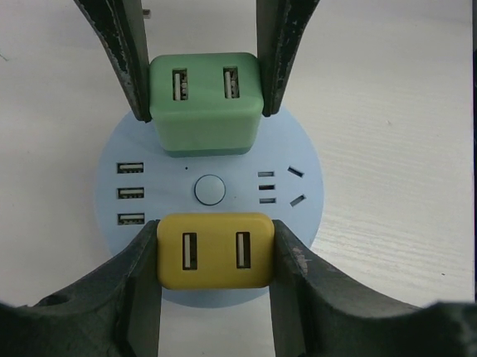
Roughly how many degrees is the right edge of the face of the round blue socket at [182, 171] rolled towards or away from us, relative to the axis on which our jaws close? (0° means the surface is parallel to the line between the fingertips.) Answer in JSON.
{"direction": "towards", "degrees": 2}
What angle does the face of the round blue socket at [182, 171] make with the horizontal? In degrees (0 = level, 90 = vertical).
3 deg.
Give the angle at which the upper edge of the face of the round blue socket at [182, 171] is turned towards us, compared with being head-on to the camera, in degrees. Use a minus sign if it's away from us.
-19
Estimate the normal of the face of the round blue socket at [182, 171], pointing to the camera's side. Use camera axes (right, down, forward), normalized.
x=0.01, y=-0.30, z=-0.95
